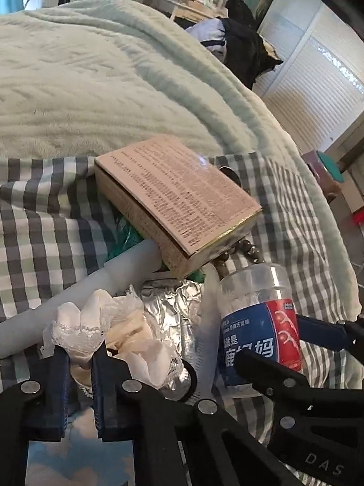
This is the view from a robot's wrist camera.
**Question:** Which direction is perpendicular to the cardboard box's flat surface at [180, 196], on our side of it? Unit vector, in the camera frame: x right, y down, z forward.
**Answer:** x=0.19, y=-0.55, z=-0.81

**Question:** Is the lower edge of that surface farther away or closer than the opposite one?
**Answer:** closer

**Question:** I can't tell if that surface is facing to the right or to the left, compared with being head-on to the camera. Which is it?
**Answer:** to the right

